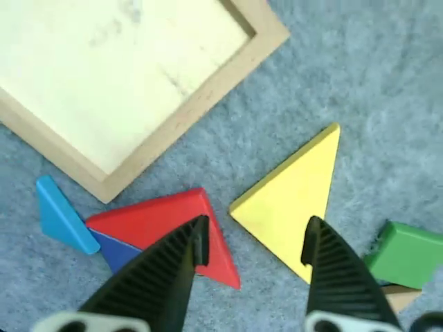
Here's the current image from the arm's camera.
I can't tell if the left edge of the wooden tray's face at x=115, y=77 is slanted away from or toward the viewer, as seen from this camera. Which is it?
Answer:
Away
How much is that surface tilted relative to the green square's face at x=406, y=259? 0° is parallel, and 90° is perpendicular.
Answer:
0°
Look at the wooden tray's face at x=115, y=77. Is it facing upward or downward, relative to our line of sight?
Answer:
Down
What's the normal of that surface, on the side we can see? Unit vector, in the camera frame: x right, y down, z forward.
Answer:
(-0.07, 0.44, -0.90)
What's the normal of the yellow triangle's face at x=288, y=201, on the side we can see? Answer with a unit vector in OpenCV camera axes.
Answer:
(-0.02, 0.46, -0.89)
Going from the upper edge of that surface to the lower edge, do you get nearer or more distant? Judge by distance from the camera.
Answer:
More distant
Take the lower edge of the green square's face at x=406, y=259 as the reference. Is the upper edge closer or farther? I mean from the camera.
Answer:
Closer
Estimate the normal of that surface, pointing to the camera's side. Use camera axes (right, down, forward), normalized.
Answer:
(-0.07, 0.44, -0.90)
